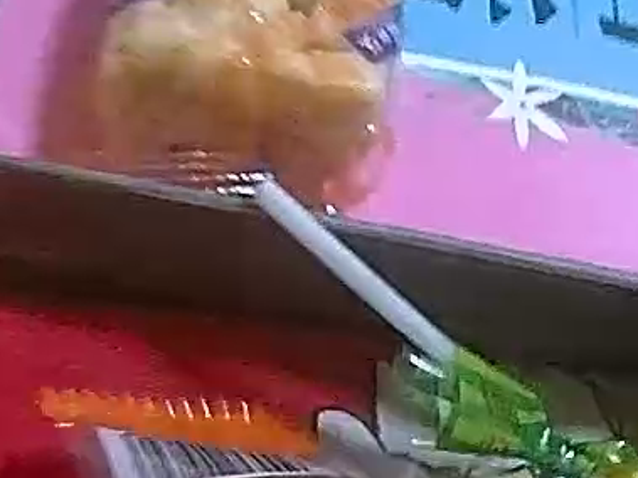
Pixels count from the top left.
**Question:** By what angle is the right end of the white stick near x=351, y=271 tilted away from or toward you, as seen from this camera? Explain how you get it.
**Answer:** Ends: right x=450, y=361; left x=253, y=181
Axis, left to right (right, down, forward): (0.73, 0.67, 0.16)
Result: Away from me by 12 deg.

